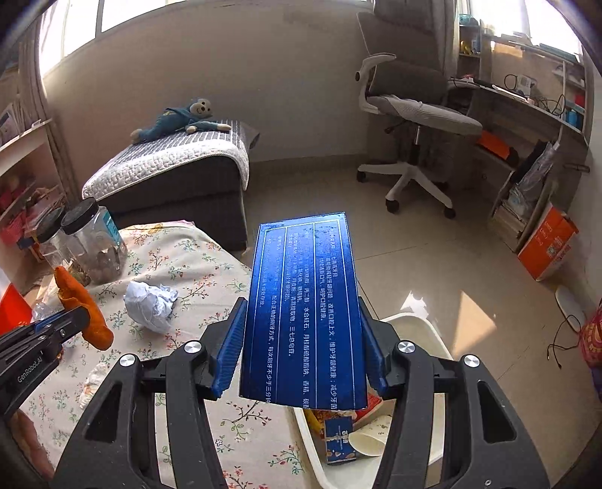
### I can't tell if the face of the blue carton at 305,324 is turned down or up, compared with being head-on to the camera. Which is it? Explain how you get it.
Normal (right, down, forward): [-0.25, -0.60, -0.76]
Result: Up.

